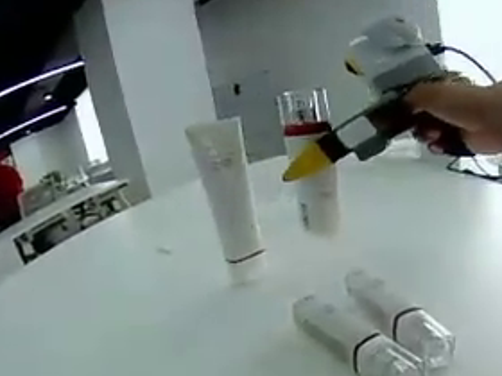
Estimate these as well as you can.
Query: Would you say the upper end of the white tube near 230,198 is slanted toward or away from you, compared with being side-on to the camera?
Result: Toward me
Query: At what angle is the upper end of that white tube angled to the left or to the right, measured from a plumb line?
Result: 0°
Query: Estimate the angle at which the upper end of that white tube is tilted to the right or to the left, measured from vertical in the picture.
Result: 13° to the left
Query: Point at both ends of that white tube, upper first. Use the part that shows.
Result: 213,120 and 248,277
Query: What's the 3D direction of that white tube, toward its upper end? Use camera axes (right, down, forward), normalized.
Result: (-0.19, -0.97, -0.14)
